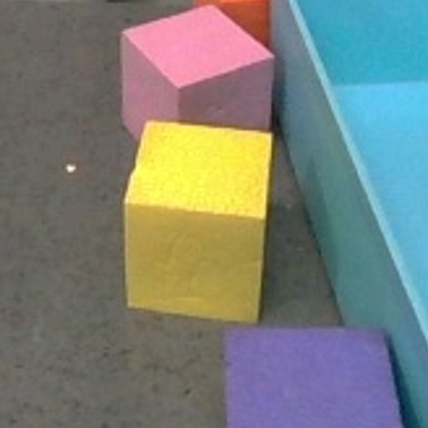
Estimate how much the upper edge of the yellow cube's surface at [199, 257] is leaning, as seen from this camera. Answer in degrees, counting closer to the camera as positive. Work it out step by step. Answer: Normal (right, down, forward): x=-0.12, y=0.66, z=-0.74
Result: 44
